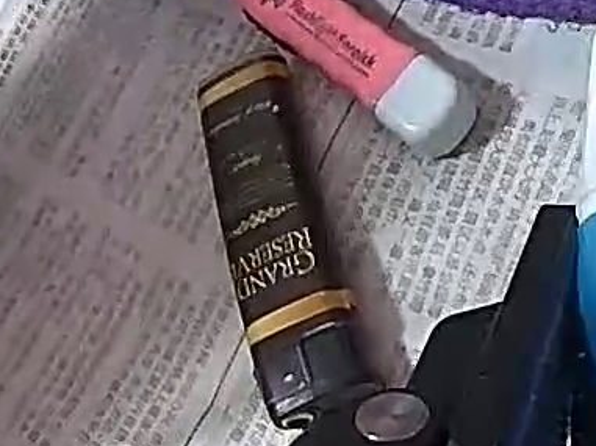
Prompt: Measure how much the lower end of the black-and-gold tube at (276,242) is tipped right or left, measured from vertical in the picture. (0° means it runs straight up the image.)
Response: 15° right

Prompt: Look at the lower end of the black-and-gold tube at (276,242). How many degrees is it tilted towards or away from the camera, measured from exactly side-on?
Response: 32° towards

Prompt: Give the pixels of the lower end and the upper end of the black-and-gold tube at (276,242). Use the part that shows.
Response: (331,419) and (234,62)

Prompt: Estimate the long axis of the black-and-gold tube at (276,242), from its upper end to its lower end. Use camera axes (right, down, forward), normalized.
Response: x=0.22, y=0.82, z=-0.52

